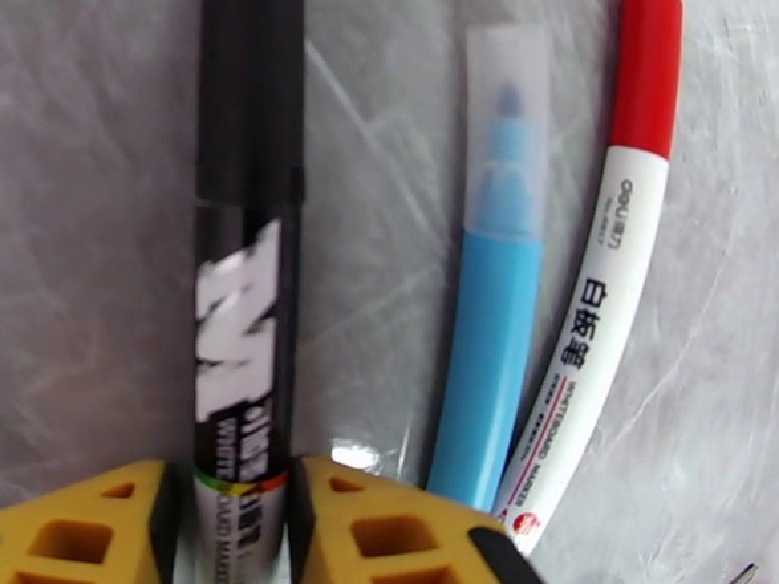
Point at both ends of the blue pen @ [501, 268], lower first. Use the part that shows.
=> [457, 506] and [508, 25]
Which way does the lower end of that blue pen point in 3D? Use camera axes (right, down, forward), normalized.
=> (-0.07, 0.96, 0.26)
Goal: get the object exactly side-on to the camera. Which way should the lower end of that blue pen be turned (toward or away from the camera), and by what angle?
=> Turn it toward the camera by 14 degrees
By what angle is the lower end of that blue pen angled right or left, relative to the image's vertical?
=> Left by 6 degrees
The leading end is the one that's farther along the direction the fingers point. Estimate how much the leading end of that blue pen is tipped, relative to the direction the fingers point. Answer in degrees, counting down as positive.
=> -69
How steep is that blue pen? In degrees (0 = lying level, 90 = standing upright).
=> 1 degree
